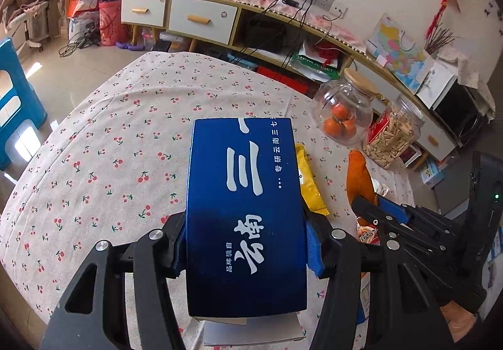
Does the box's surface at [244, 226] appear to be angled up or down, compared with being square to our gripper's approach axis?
up
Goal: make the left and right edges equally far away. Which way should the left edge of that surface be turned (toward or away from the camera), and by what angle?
turn it 3 deg away from the camera
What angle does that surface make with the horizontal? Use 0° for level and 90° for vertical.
18 deg
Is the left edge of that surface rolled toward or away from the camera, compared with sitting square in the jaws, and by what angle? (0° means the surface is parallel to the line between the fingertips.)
4 deg toward
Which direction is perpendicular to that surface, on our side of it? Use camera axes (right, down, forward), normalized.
x=0.10, y=-0.29, z=-0.95
